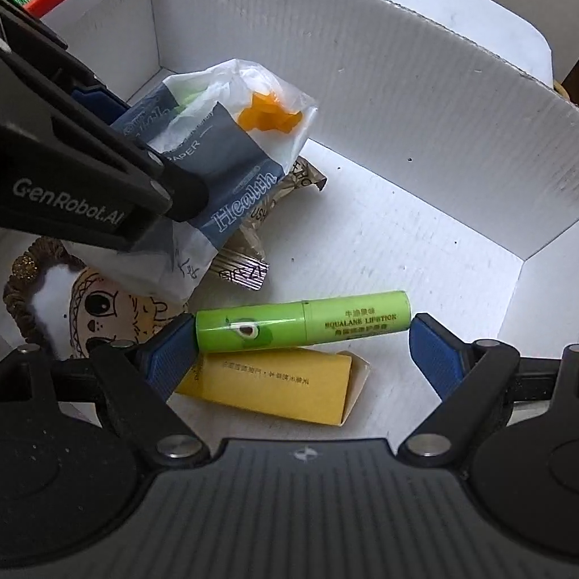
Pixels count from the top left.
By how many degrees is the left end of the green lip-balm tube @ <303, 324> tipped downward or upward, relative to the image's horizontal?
7° down

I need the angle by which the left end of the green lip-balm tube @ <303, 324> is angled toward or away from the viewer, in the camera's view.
3° toward

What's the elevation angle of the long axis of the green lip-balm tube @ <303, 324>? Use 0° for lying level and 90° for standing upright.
5°

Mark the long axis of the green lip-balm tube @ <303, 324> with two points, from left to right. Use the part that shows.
<196, 335> and <410, 308>

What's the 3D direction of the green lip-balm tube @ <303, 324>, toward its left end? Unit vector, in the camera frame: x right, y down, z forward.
[-0.99, 0.12, -0.02]

